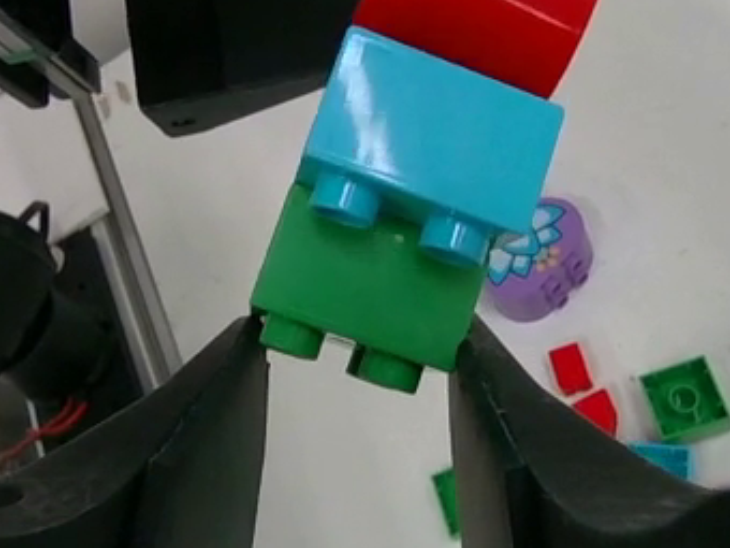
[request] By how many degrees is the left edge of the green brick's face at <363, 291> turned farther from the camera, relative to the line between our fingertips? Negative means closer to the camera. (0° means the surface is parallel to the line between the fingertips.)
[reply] -6
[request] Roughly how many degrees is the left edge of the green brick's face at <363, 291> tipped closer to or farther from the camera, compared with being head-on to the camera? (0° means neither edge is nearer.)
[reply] 4° closer
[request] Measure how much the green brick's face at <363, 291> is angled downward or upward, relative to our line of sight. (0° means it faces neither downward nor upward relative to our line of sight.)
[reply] 3° down
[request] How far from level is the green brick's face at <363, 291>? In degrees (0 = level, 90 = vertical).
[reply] 39°
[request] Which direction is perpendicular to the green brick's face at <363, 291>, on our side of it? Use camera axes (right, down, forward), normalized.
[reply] (0.07, 0.03, -1.00)
